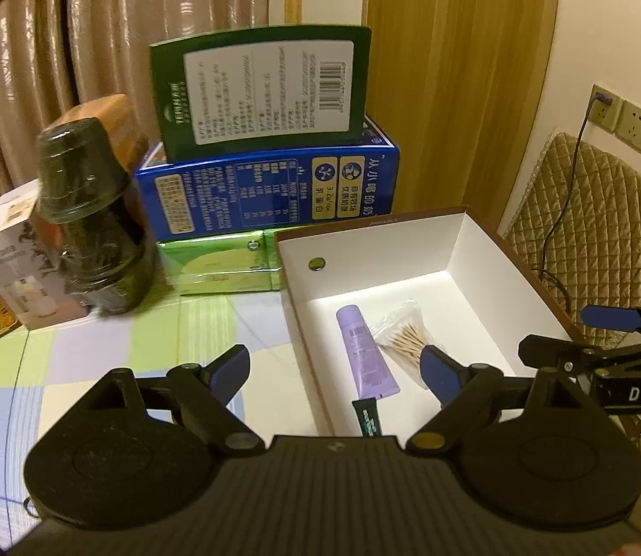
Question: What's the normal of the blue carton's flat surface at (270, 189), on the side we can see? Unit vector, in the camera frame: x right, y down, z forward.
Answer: [0.16, 0.71, -0.69]

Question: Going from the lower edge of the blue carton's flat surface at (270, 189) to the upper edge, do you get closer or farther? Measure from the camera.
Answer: Closer

